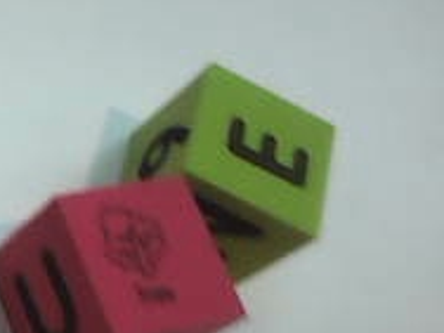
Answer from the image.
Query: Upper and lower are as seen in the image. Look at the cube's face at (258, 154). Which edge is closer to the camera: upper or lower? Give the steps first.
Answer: Normal (right, down, forward): x=0.57, y=-0.46, z=-0.68
Result: lower
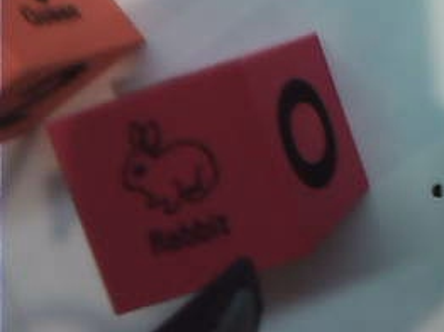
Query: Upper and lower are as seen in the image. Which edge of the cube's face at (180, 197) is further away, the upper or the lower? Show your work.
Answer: Normal (right, down, forward): x=-0.40, y=0.25, z=-0.88
Result: lower
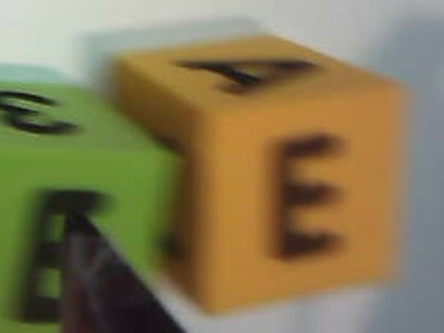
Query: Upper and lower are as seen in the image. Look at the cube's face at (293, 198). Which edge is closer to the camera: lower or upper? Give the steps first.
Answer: Normal (right, down, forward): x=0.51, y=0.36, z=-0.78
Result: upper
